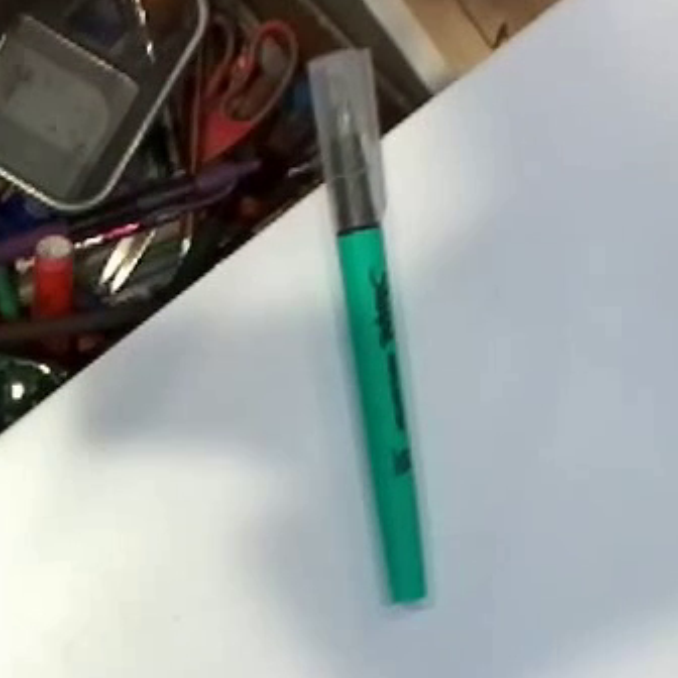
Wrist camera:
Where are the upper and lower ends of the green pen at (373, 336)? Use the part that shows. (334, 52) and (410, 603)
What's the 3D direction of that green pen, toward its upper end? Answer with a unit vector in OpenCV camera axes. x=-0.17, y=-0.99, z=-0.02
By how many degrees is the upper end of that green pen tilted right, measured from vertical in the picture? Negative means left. -8
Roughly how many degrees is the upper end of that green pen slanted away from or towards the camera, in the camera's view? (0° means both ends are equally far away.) towards by 1°
